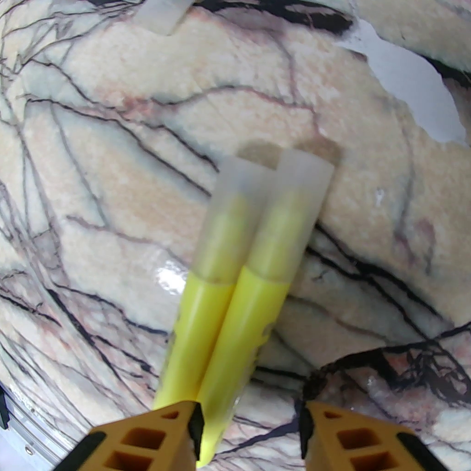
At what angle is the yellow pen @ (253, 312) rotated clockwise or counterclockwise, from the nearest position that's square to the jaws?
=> CW by 20 degrees
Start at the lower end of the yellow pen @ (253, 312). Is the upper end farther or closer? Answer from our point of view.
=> Closer
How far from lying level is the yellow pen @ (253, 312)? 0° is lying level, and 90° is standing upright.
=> 4 degrees
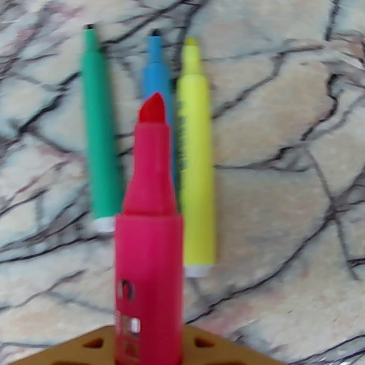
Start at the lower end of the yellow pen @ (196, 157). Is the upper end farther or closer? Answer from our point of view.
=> Farther
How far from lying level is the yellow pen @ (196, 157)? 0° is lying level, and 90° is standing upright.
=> 1 degree
